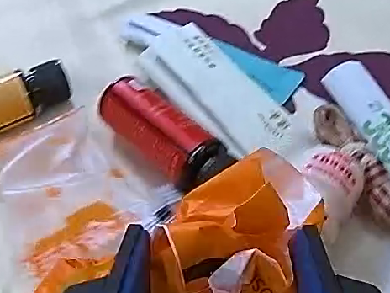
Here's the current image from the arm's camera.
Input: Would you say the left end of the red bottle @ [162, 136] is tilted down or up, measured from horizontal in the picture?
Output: Up
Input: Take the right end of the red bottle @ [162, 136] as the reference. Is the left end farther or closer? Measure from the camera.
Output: Farther
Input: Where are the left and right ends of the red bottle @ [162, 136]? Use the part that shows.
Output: [106, 88] and [218, 183]
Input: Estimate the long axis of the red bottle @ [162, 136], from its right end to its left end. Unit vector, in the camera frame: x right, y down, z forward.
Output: [-0.69, -0.55, 0.47]
